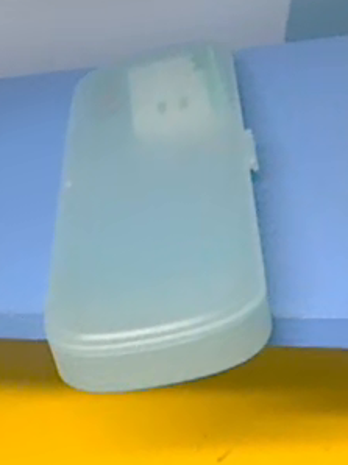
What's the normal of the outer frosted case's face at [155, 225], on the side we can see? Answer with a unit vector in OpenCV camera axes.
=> [-0.18, -0.85, -0.50]
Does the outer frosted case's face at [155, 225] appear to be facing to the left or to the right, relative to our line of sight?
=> to the left
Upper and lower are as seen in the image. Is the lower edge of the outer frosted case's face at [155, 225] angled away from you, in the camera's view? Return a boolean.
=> false
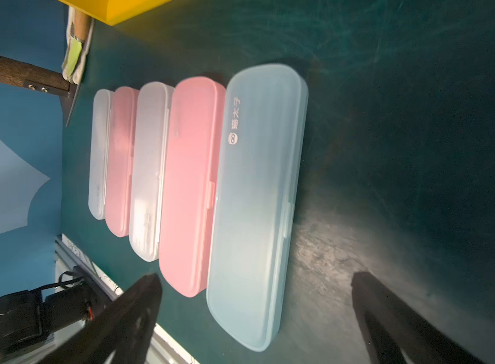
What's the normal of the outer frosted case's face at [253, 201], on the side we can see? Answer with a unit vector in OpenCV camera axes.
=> [-0.58, 0.05, -0.81]
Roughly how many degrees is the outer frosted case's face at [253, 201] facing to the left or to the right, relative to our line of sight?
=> 34° to the left
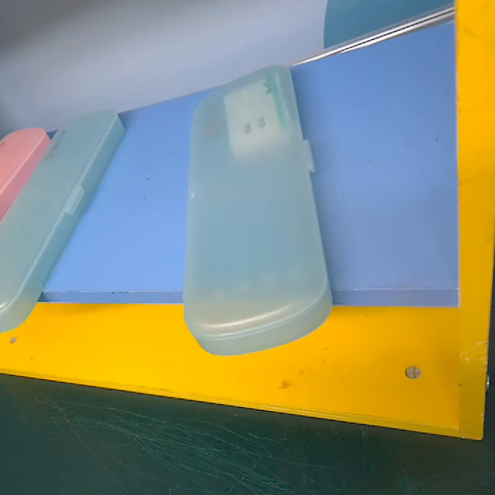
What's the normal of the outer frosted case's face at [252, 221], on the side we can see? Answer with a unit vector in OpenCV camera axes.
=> [-0.33, -0.68, -0.65]
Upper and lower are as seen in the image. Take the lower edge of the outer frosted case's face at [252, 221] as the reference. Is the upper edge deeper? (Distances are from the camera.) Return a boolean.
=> true
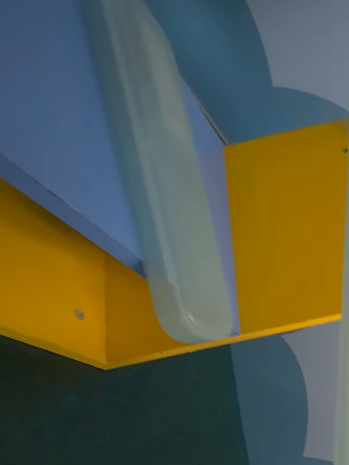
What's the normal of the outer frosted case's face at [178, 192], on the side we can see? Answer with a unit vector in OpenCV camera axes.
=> [0.84, -0.25, -0.48]
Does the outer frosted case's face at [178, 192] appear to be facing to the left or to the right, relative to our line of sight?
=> to the right
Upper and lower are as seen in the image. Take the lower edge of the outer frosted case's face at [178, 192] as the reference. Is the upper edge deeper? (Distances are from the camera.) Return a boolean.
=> true
